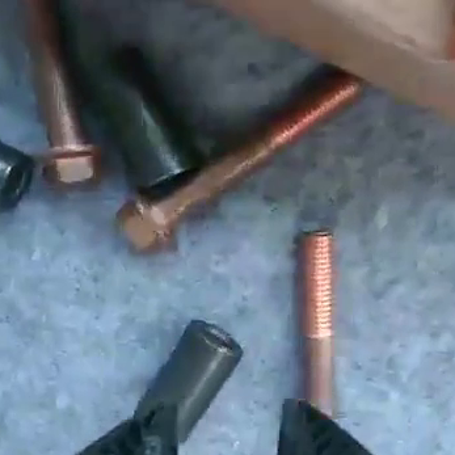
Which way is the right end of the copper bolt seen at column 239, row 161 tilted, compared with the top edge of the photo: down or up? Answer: Up.
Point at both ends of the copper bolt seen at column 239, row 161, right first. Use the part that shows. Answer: column 358, row 76 and column 128, row 239
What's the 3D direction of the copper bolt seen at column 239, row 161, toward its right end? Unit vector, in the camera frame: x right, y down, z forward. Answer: (0.82, -0.57, 0.04)
